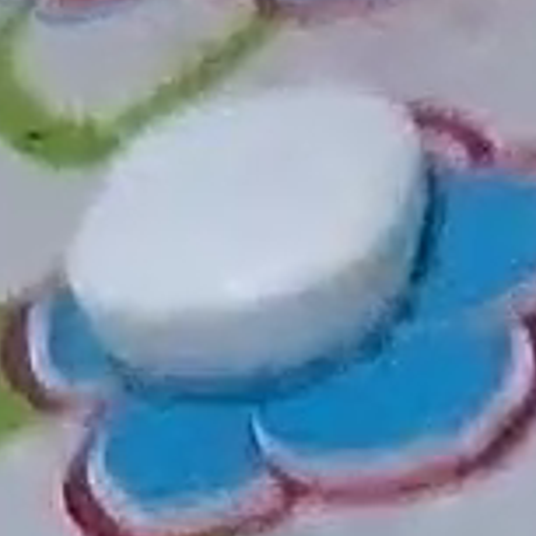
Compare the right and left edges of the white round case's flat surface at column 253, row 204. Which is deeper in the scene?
the left edge

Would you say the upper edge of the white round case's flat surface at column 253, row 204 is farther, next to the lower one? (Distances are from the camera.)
yes

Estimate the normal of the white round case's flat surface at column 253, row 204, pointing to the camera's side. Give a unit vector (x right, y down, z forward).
(-0.22, -0.77, -0.60)

